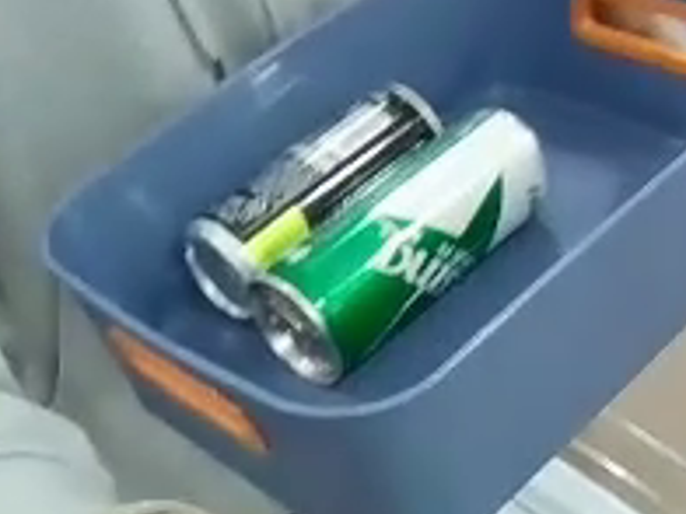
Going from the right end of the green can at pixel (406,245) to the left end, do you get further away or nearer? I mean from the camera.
nearer
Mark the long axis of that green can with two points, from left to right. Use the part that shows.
(277,355) and (536,137)
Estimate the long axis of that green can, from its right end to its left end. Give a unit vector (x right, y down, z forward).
[-0.69, 0.58, -0.43]
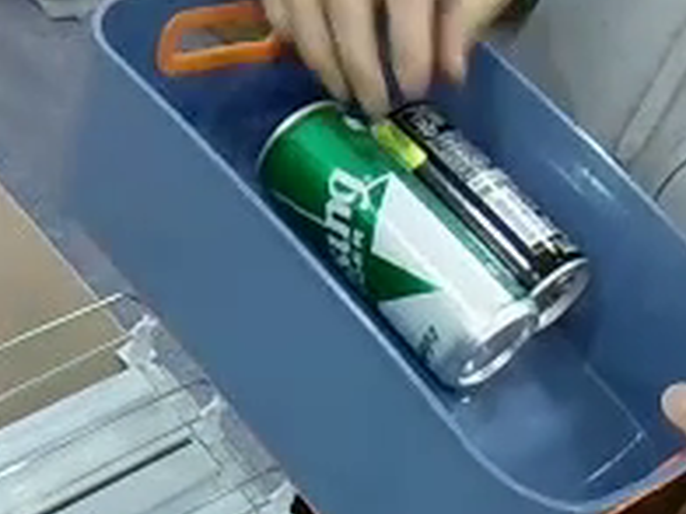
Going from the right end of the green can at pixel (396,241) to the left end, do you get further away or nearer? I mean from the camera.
further away
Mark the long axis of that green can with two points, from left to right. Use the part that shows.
(277,128) and (510,359)
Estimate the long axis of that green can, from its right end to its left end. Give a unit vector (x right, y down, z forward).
[-0.65, -0.66, 0.37]
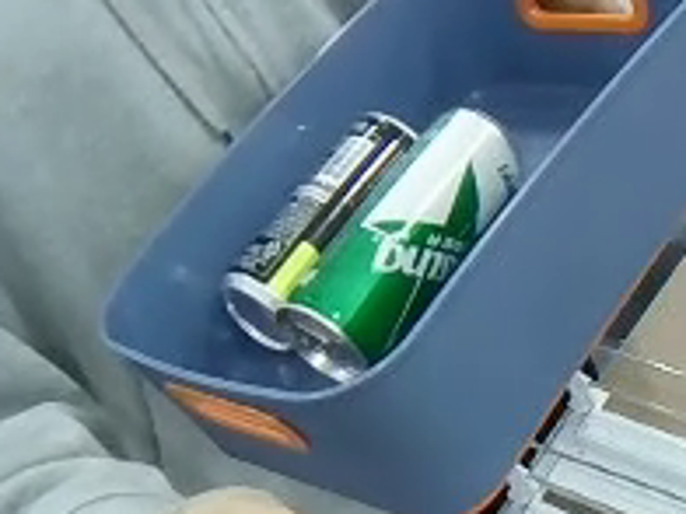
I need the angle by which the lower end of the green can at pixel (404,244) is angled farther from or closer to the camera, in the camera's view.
26 deg closer to the camera
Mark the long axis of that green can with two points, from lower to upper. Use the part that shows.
(314,366) and (499,126)
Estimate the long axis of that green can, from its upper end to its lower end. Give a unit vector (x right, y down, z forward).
[-0.57, 0.72, -0.40]
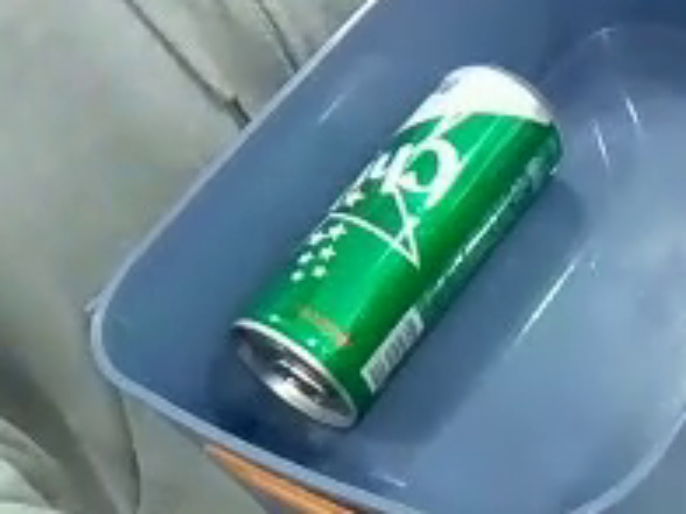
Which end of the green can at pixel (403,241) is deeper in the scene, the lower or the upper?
the upper end
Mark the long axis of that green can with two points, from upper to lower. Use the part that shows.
(531,88) and (279,397)
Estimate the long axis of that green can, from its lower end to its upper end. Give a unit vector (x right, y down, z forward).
[0.59, -0.71, 0.38]
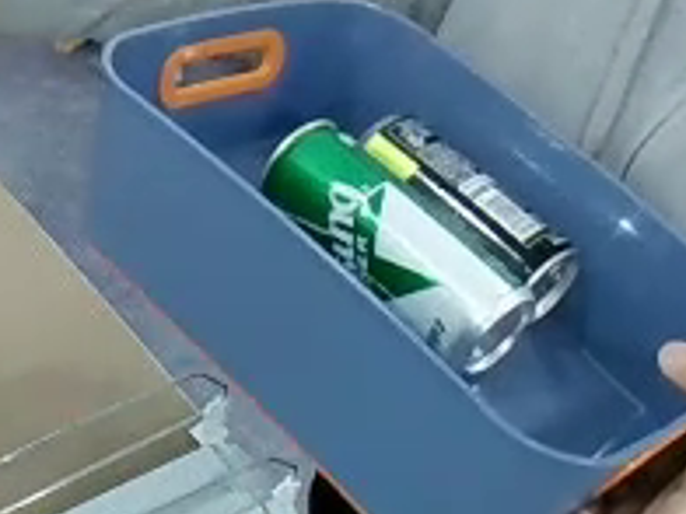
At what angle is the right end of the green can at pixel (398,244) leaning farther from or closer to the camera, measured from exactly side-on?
20 deg closer to the camera
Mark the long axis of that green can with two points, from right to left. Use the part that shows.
(512,347) and (281,144)
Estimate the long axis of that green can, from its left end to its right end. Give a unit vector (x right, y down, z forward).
[0.69, 0.63, -0.36]
